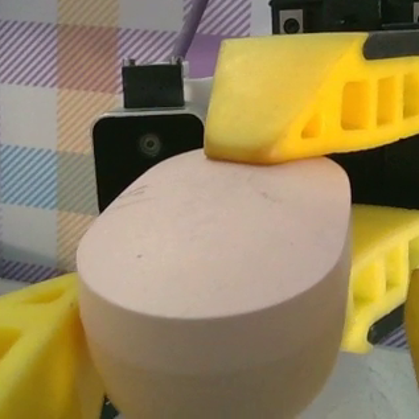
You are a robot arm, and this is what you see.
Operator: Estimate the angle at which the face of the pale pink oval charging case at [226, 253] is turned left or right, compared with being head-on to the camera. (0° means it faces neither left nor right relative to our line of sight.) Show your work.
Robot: Normal (right, down, forward): [0.00, -0.87, -0.50]
Result: 1 degree right.
